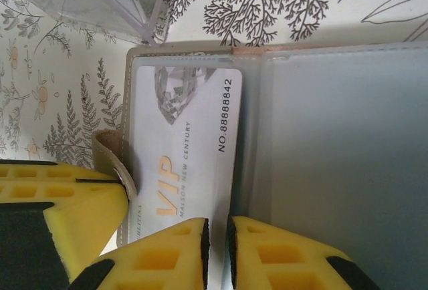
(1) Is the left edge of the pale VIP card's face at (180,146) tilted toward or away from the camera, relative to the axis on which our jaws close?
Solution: away from the camera
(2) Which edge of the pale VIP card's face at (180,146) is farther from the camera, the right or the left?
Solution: the left edge
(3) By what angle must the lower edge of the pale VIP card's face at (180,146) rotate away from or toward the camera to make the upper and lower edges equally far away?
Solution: turn it toward the camera by 8 degrees
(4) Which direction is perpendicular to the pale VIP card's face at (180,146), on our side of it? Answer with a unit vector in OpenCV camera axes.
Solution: x=-0.58, y=0.10, z=-0.81
